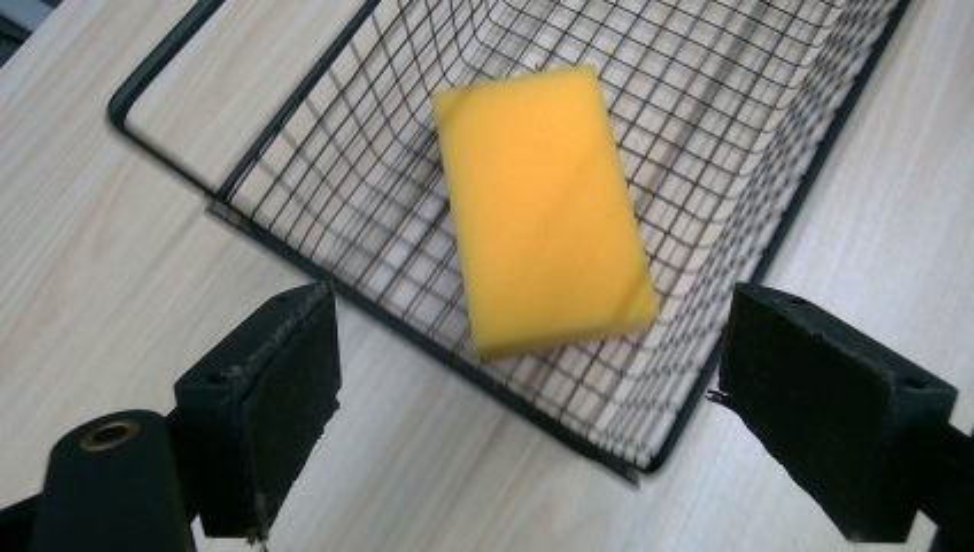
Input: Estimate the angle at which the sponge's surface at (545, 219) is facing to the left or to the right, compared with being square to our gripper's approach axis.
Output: left by 3 deg
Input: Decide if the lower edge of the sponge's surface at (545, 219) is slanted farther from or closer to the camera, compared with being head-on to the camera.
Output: closer
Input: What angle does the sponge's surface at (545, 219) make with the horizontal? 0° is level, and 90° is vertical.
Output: 0 deg
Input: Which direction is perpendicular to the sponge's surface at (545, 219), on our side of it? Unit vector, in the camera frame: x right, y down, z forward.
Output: (-0.05, -0.24, -0.97)
